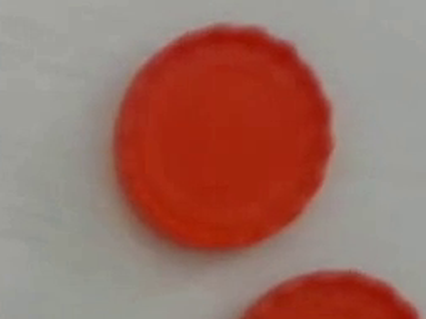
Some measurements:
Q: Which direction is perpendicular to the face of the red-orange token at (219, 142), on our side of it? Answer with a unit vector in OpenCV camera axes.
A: (0.23, -0.13, -0.97)
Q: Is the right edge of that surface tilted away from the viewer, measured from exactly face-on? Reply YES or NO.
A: YES
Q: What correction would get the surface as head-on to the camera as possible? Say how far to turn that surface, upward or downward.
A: Turn it downward by 8°
